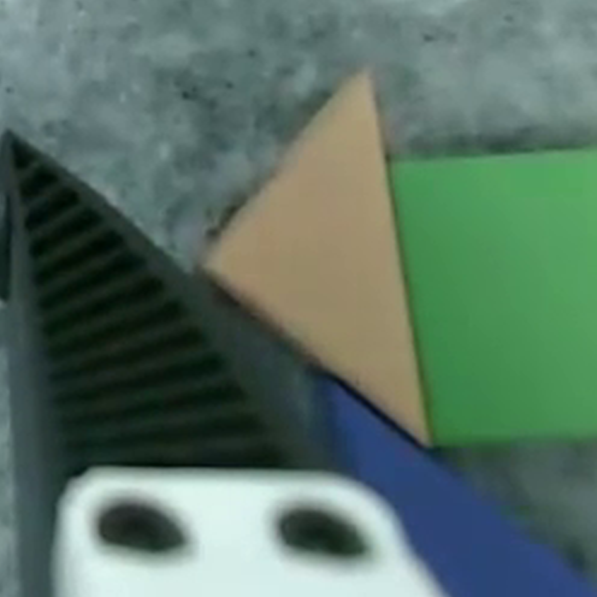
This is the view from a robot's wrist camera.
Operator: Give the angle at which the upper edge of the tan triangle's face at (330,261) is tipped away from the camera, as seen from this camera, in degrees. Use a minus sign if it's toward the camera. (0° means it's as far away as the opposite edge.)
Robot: 2
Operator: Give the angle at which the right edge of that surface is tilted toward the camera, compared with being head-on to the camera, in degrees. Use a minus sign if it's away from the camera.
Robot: -16
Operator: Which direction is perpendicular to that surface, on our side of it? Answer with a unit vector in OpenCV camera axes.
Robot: [0.25, -0.01, -0.97]
